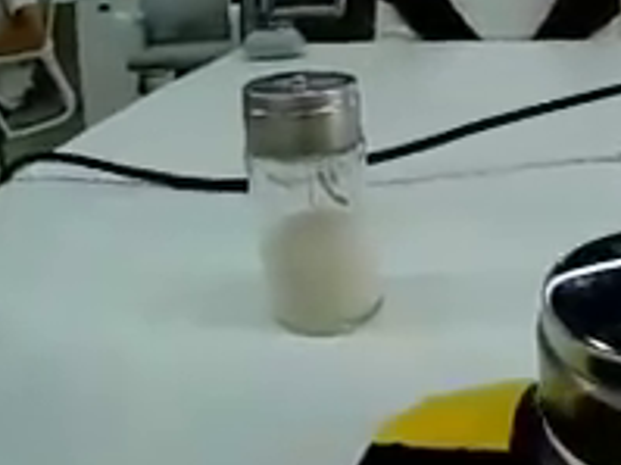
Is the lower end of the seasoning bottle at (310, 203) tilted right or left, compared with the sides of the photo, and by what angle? 6° right
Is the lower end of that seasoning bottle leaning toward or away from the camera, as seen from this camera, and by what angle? 20° away
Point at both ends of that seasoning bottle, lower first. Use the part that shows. (329, 333) and (301, 72)
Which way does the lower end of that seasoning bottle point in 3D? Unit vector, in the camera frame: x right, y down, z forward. x=0.10, y=0.92, z=0.37
